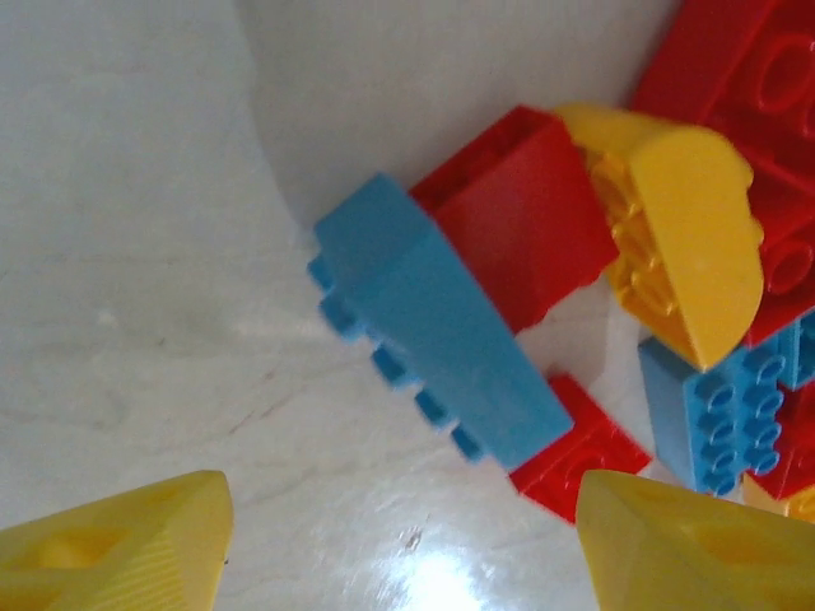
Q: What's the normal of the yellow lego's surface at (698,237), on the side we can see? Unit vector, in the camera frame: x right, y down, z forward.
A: [0.27, 0.50, -0.83]
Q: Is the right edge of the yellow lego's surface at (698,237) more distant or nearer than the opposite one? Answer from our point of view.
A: More distant.
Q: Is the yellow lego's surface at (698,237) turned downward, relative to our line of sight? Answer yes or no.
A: Yes.
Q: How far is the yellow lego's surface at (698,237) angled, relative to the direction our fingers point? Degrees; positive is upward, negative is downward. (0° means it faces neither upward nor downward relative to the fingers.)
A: -5
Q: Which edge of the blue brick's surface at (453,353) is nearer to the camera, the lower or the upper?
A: Upper.
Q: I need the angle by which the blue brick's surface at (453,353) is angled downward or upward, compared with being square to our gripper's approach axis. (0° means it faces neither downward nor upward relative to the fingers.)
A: Down by 5°.
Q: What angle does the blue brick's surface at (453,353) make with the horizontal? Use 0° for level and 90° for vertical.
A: 1°.
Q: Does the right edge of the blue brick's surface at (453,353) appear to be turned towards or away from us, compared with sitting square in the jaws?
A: Away.
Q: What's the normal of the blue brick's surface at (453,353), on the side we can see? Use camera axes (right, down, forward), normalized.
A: [0.29, 0.49, -0.82]
